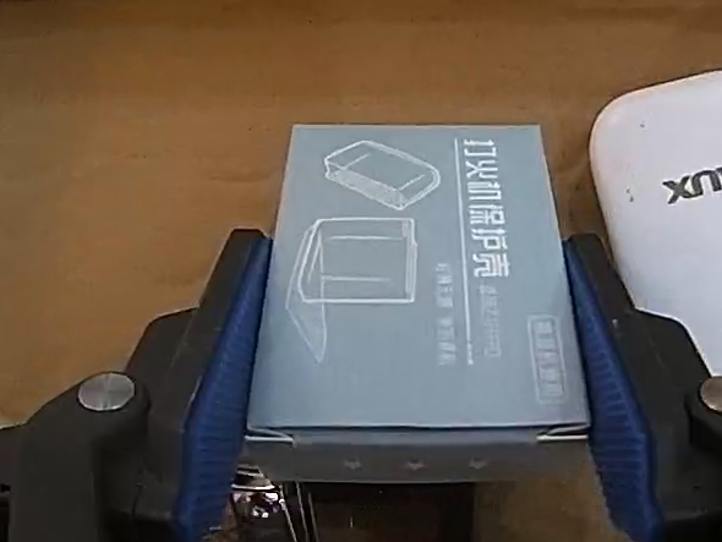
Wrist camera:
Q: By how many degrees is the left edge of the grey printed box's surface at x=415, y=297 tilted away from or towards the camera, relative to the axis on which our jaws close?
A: away by 3°
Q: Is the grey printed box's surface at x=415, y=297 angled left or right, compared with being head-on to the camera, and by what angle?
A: left by 3°
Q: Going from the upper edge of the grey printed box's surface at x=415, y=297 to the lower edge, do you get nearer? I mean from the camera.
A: yes
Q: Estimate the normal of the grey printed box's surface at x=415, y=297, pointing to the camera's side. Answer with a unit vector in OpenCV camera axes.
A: [-0.10, -0.57, -0.81]
